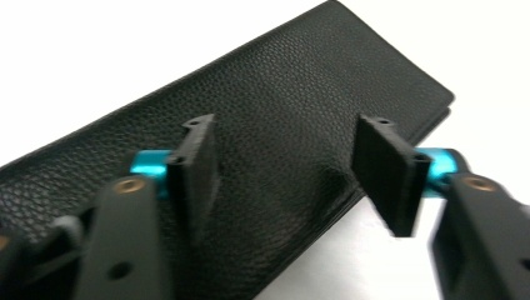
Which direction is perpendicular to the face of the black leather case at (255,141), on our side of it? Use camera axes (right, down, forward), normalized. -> (0.12, -0.42, -0.90)
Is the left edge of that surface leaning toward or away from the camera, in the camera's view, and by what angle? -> toward by 6°
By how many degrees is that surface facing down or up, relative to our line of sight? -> up by 27°
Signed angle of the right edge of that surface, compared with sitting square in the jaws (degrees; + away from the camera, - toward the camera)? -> 6
